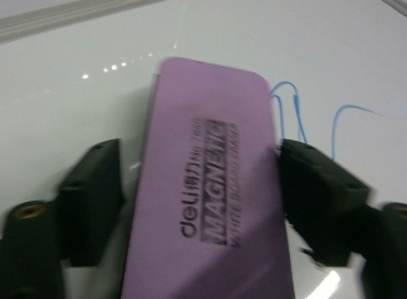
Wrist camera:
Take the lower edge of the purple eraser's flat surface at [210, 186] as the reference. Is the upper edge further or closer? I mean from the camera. Further.
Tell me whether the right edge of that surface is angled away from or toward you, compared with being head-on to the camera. Away from me.
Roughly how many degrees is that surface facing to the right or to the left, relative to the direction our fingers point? To the right by 11°.
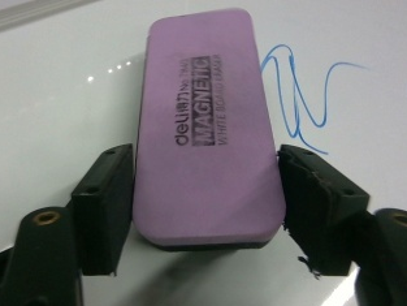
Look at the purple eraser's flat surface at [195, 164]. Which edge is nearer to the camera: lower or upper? The lower edge.
